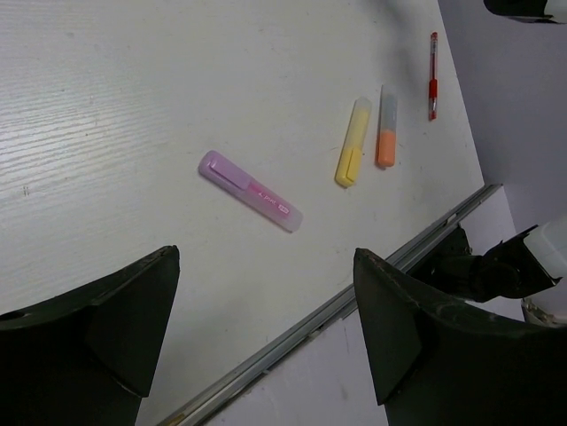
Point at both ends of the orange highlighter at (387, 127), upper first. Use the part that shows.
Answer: (391, 85) and (384, 167)
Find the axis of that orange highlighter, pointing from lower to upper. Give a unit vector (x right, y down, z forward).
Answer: (0.16, -0.95, 0.27)
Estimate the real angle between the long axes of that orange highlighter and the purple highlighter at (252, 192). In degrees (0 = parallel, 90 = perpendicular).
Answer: 78°
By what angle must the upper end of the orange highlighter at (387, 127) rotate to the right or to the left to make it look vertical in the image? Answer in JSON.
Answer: {"turn": "left", "degrees": 5}
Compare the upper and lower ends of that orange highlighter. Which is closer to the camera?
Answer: lower
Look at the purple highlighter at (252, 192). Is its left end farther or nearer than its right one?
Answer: nearer
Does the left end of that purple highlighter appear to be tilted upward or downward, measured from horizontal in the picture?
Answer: up
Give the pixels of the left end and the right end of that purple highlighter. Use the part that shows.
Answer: (202, 159) and (300, 225)
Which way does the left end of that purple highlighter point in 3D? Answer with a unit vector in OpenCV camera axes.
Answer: (-0.71, -0.48, -0.51)
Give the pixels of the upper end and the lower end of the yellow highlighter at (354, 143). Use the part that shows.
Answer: (365, 97) and (344, 186)
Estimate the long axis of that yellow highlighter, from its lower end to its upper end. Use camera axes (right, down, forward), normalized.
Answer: (0.26, -0.90, 0.33)
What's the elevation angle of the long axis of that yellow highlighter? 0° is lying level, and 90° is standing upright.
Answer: 2°
